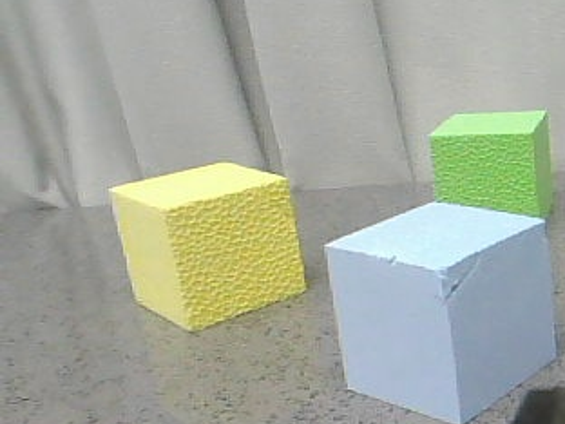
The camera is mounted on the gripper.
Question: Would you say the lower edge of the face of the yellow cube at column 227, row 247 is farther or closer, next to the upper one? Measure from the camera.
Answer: farther

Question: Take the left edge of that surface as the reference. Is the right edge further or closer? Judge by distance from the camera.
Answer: further

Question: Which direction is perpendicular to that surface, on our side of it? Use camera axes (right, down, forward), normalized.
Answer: [0.48, 0.16, -0.86]

